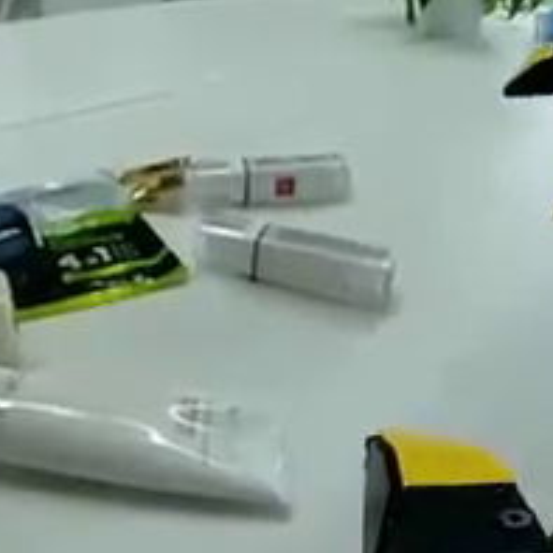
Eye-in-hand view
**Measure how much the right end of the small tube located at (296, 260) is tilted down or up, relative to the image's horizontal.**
Down by 13 degrees.

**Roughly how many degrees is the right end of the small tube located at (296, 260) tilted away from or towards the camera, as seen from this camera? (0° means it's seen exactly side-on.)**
Towards by 10 degrees.

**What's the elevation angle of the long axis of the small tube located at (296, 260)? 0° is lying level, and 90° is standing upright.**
1 degree.

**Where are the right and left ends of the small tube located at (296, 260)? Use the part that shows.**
(395, 283) and (197, 237)

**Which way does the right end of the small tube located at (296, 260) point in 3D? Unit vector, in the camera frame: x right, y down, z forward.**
[0.95, 0.24, -0.19]

